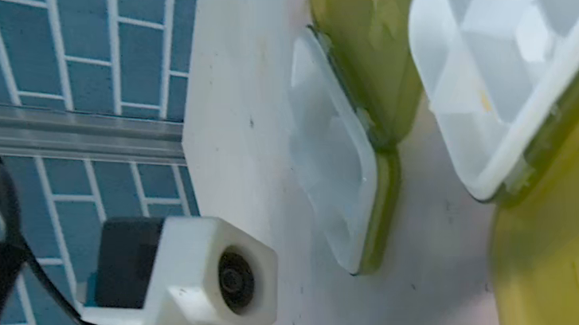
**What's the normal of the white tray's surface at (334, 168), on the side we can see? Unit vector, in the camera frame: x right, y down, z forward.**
[-0.92, 0.03, -0.38]

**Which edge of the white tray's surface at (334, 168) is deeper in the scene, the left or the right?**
left

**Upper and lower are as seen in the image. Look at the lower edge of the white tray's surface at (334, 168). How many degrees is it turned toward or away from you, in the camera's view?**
3° away

